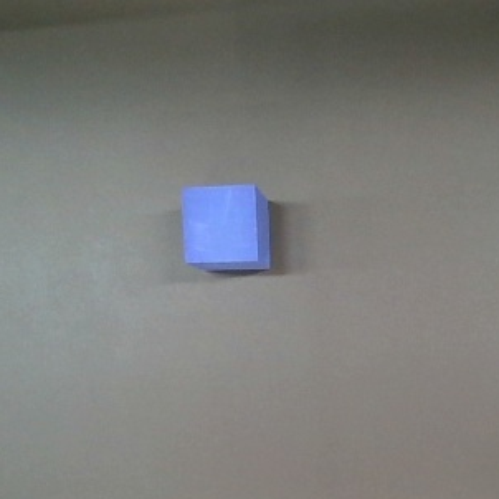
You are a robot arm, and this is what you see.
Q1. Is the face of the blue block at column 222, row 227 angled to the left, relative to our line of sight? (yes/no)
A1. Yes.

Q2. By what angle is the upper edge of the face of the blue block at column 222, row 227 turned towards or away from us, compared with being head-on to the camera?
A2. Away from us by 5°.

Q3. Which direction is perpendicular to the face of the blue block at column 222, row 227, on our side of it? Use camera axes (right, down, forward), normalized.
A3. [-0.19, -0.06, -0.98]

